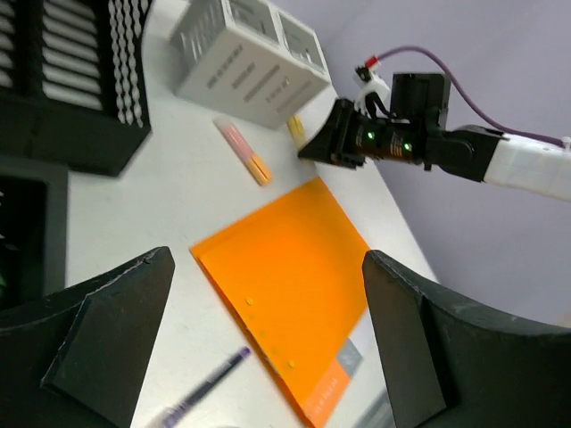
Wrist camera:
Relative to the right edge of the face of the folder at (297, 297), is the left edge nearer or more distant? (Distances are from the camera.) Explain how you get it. Normal (right, down, forward): x=0.64, y=-0.46, z=-0.62
Result: nearer
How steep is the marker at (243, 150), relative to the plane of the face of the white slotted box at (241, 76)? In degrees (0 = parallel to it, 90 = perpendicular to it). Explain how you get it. Ends: upper (217, 116); lower (268, 183)
Axis, lower to upper (right, down, forward): x=-0.61, y=-0.80, z=0.00
Other normal: x=0.23, y=0.89, z=-0.39
Result: 58 degrees
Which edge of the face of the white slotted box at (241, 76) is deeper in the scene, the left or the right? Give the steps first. Normal (right, down, forward): x=0.23, y=0.89, z=-0.39
Result: right
